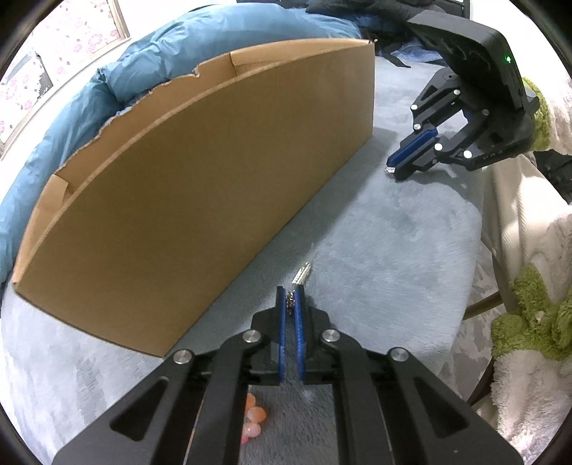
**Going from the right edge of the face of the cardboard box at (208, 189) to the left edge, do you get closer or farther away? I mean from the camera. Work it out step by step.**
Normal (right, down, forward): [0.75, 0.47, -0.46]
Result: closer

